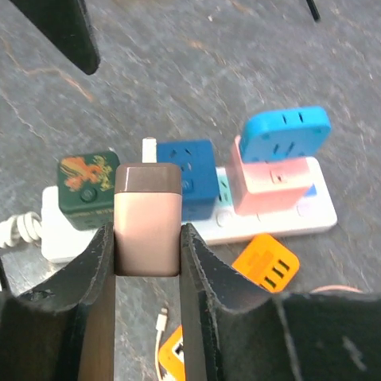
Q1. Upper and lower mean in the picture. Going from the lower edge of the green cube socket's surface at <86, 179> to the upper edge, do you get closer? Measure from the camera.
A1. no

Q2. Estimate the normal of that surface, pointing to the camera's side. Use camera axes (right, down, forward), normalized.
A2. [0.06, -0.40, -0.91]

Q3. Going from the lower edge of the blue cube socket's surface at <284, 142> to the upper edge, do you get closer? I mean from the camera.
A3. yes

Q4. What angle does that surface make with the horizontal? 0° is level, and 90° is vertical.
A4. 90°

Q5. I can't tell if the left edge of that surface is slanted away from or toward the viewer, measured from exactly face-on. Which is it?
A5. toward

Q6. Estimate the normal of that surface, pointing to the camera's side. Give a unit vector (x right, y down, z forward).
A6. [0.13, 0.92, -0.38]

